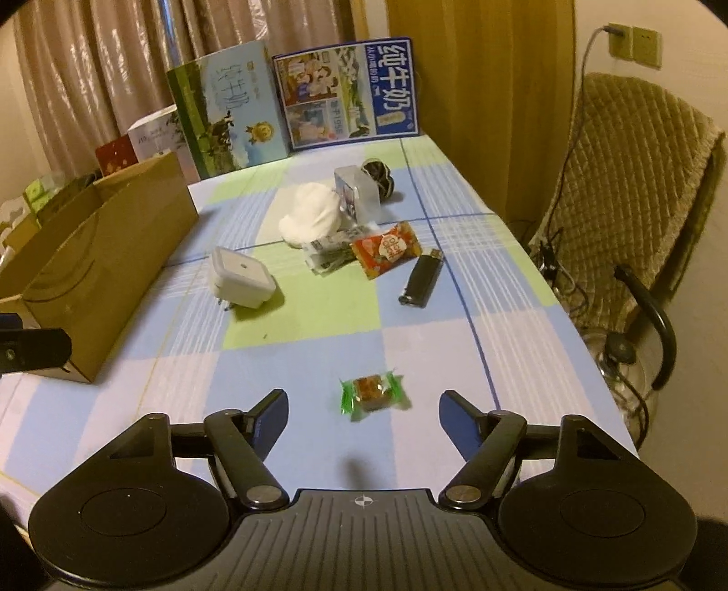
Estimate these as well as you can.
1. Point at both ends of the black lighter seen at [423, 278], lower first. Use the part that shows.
[410, 309] and [437, 248]
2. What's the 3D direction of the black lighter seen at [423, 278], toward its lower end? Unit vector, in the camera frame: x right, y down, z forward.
[-0.40, 0.65, -0.65]
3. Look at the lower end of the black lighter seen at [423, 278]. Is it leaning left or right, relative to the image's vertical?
Left
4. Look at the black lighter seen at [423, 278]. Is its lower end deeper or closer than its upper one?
Closer
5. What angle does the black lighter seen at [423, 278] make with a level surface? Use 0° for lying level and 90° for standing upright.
0°
